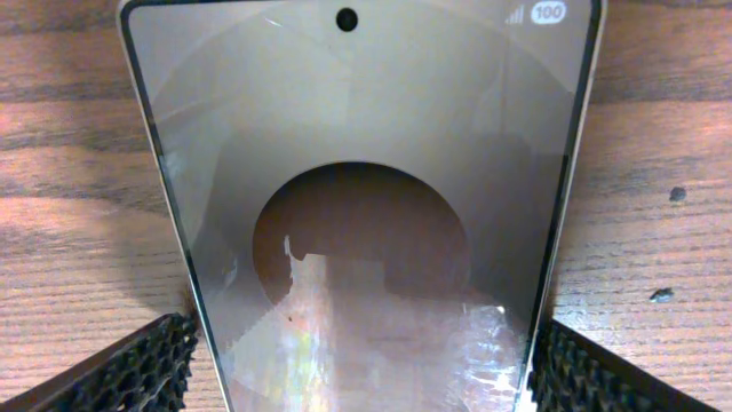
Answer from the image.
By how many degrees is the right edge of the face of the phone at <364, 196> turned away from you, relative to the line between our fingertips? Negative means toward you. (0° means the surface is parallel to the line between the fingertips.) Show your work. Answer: Normal (right, down, forward): x=-0.04, y=0.43, z=-0.90
Line between the fingertips: x=1.00, y=0.01, z=-0.01
Result: -2
